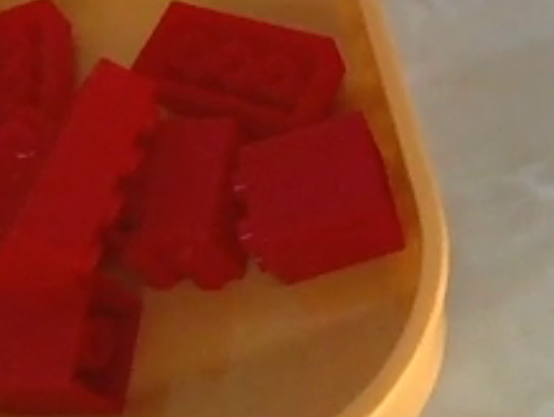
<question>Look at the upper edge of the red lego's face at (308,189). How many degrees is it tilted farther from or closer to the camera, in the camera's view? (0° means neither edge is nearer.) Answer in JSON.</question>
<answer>{"direction": "farther", "degrees": 23}</answer>
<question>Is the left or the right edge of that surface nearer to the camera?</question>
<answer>Right</answer>
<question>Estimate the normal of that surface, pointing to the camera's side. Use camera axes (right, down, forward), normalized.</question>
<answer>[-0.29, -0.36, -0.89]</answer>
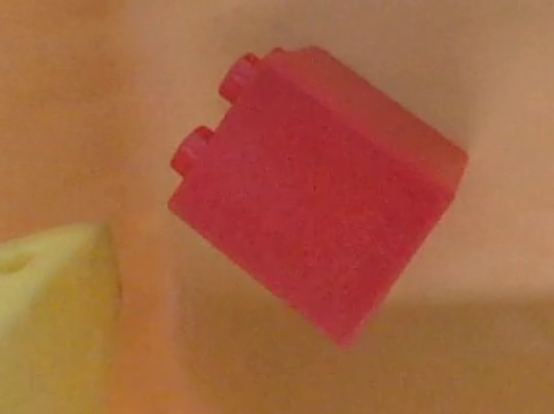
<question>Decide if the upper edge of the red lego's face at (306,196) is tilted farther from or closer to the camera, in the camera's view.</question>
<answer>Closer</answer>
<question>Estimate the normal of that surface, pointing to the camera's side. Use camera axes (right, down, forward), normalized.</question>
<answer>[-0.26, 0.26, -0.93]</answer>
